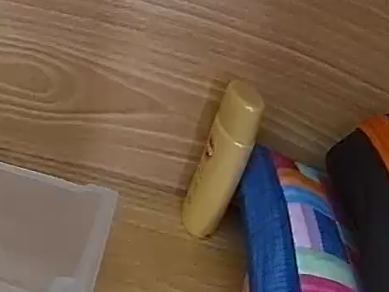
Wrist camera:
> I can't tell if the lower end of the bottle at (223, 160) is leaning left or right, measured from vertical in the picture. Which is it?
left
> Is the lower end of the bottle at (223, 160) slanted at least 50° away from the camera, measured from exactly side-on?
nope
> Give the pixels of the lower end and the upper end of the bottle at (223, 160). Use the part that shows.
(192, 234) and (249, 84)
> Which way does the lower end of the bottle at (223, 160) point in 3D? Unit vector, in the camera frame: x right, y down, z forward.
x=-0.31, y=0.83, z=0.45
